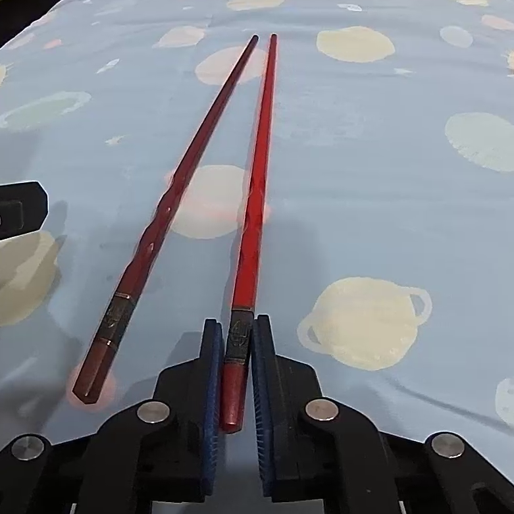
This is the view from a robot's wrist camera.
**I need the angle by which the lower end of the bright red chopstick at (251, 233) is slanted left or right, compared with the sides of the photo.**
Left by 7 degrees.

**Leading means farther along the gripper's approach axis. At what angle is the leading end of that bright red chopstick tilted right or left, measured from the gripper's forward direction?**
Right by 8 degrees.

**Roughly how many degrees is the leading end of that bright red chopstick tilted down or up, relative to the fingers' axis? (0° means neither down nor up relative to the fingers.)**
Up by 36 degrees.

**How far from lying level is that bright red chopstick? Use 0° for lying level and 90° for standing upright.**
1 degree.

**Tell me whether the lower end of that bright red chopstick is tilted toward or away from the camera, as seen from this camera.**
Toward.

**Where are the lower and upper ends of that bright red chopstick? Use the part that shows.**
(226, 432) and (274, 34)

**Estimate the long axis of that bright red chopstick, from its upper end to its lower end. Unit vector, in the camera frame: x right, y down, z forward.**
[-0.09, 0.81, -0.58]

